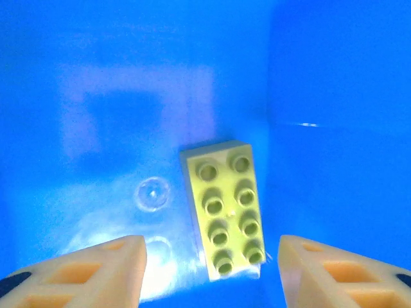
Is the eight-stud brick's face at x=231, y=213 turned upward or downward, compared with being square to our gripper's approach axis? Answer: upward
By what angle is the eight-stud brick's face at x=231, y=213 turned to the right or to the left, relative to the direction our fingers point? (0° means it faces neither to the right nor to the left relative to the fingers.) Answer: to the right by 15°
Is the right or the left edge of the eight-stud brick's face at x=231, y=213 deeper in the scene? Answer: the right edge
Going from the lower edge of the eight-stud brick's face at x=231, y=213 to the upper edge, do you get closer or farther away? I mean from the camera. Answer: closer
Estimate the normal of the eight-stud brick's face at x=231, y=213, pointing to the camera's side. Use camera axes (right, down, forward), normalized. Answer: [0.22, 0.18, -0.96]
